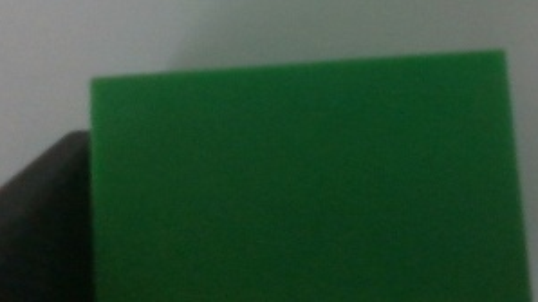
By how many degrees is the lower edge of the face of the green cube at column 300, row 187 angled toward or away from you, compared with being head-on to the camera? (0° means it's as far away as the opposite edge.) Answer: 3 degrees away
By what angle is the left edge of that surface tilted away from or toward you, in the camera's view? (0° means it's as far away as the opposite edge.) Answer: 1 degree away
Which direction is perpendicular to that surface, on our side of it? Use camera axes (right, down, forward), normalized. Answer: [-0.05, 0.00, -1.00]
